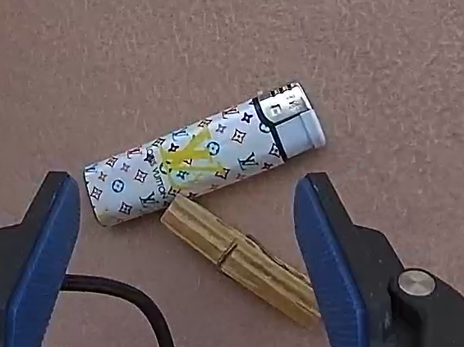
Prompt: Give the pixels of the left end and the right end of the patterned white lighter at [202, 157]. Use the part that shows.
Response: [88, 202] and [315, 108]

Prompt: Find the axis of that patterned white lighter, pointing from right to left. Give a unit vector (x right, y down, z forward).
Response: [-0.91, 0.37, 0.20]

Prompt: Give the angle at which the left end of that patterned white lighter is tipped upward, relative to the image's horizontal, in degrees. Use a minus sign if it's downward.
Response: -22

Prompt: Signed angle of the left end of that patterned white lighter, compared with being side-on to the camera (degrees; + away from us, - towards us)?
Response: 15

